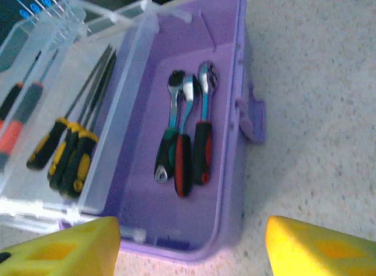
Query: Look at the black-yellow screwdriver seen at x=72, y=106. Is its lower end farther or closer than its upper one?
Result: Closer.
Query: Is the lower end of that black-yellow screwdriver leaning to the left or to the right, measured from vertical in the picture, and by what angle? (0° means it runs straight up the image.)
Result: 32 degrees to the left.
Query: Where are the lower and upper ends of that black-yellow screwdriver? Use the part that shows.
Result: x=32, y=169 and x=109, y=46
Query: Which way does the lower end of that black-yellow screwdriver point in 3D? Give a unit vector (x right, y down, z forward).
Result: x=-0.30, y=0.86, z=-0.42
